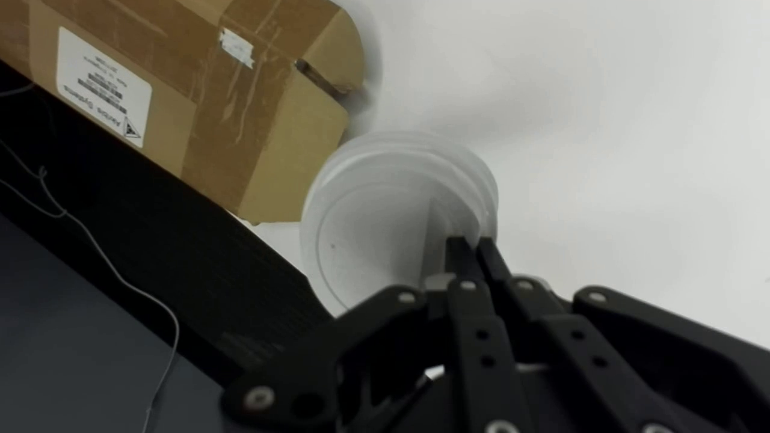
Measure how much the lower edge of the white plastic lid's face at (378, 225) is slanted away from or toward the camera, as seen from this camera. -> 20 deg away
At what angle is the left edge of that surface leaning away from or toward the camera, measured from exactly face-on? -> 14 deg away
